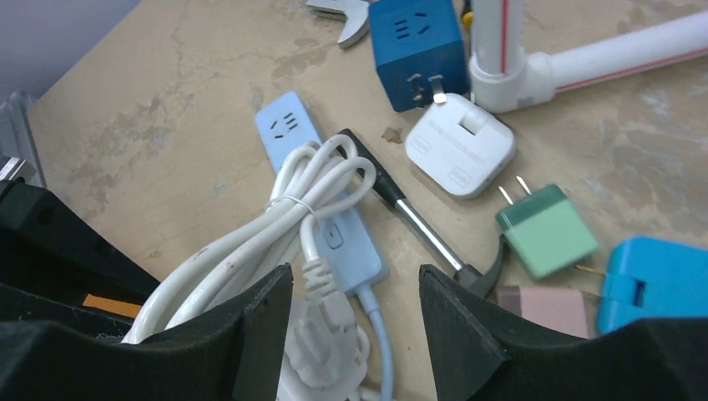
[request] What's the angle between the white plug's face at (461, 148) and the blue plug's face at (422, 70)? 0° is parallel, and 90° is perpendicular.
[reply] 78 degrees
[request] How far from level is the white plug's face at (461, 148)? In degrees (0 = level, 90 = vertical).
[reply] 13 degrees
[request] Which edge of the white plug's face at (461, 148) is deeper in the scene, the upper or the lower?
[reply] upper
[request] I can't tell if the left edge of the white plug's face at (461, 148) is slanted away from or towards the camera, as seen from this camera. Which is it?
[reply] away
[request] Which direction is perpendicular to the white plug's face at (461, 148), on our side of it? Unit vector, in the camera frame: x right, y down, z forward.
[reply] (-0.46, -0.13, -0.88)
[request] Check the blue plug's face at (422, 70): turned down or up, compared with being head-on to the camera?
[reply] down
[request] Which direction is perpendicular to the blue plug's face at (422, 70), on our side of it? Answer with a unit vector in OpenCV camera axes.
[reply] (0.06, 0.92, -0.39)
